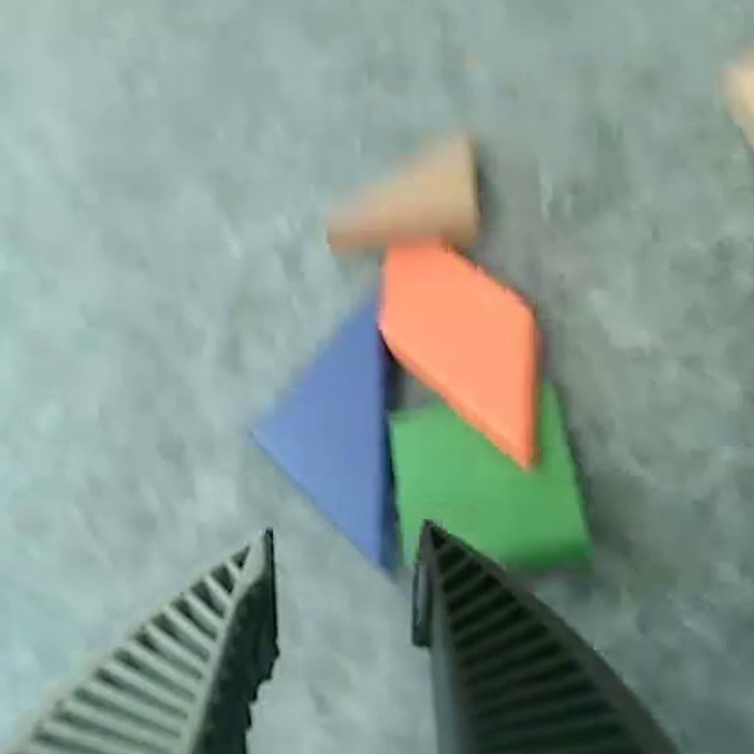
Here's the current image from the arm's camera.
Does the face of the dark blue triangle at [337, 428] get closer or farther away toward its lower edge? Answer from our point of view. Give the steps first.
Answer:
Normal (right, down, forward): [-0.26, -0.36, -0.90]
Result: closer
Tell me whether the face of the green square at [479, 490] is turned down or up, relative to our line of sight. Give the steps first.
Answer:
Normal (right, down, forward): [-0.24, -0.43, -0.87]
Result: up
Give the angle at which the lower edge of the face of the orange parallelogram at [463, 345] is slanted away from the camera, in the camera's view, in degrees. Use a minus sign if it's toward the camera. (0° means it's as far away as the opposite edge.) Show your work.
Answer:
Normal (right, down, forward): [-0.34, -0.44, -0.83]
Result: -29
